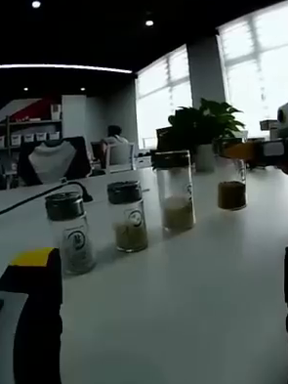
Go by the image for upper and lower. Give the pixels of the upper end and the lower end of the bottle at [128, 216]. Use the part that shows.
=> [123, 181] and [135, 251]
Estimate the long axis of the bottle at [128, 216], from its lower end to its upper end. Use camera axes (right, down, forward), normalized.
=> [-0.13, -0.98, -0.15]
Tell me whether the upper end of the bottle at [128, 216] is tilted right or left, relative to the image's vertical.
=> Left
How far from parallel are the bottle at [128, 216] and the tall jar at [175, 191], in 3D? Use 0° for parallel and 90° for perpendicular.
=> 3°
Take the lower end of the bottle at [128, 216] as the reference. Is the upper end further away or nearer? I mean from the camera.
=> Nearer
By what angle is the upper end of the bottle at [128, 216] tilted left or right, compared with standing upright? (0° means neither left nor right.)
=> 1° left
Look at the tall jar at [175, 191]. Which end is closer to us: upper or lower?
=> Upper
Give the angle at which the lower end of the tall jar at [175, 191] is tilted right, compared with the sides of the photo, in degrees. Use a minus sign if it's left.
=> 7
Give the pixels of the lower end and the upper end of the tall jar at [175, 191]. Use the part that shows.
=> [180, 231] and [171, 151]
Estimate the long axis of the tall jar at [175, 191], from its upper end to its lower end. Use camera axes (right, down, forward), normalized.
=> [0.13, 0.97, 0.21]
